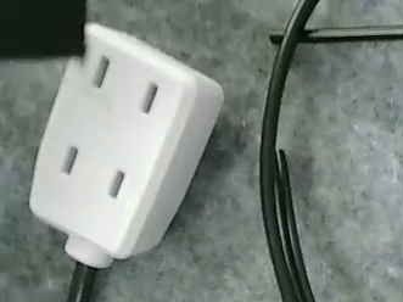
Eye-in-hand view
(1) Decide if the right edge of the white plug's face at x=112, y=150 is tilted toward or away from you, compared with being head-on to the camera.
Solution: toward
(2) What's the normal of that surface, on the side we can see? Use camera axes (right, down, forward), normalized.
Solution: [-0.37, 0.01, -0.93]
